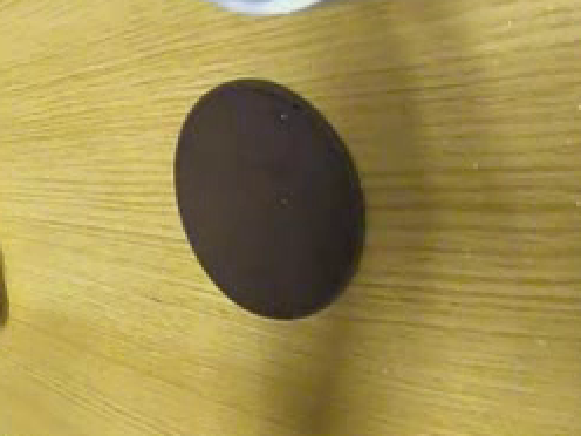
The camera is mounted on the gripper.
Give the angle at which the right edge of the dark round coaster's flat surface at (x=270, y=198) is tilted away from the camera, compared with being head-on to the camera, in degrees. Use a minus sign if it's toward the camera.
-41

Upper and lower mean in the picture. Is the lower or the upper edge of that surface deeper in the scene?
the lower edge

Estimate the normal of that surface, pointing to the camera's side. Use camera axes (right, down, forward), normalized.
x=-0.63, y=0.24, z=-0.74

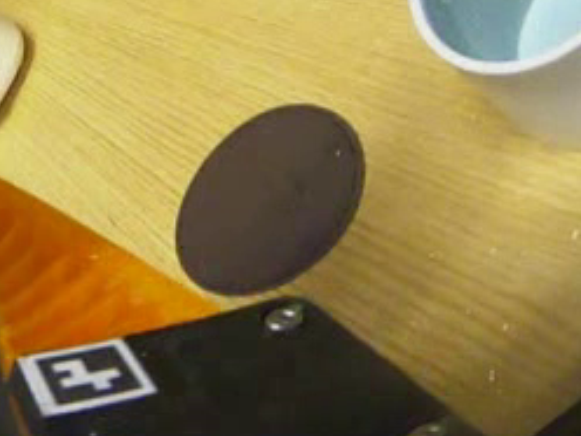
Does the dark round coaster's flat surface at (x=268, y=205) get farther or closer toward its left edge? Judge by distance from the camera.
farther

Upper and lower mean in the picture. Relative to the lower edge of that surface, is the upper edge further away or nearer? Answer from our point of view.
further away

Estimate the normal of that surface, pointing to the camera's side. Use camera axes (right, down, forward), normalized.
x=-0.48, y=-0.26, z=-0.83

